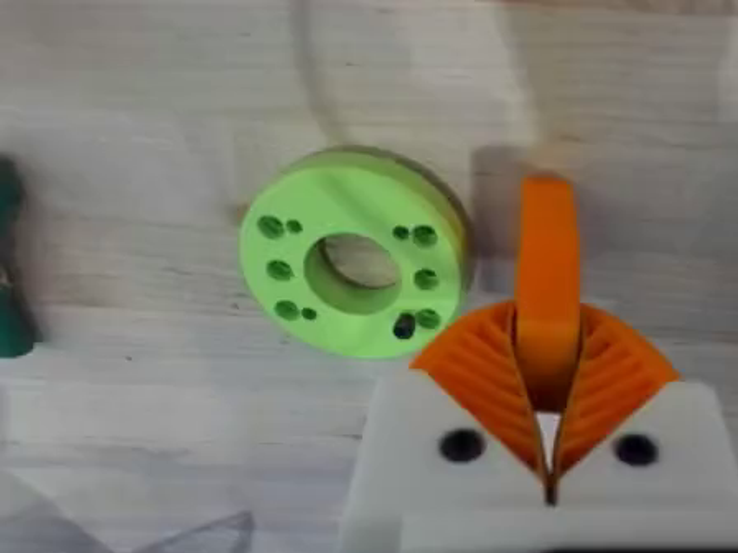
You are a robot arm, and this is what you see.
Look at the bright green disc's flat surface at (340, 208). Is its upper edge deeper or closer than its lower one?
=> Closer
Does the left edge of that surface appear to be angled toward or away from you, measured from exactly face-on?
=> Away
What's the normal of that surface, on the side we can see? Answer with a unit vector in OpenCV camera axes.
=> [-0.24, 0.52, -0.82]
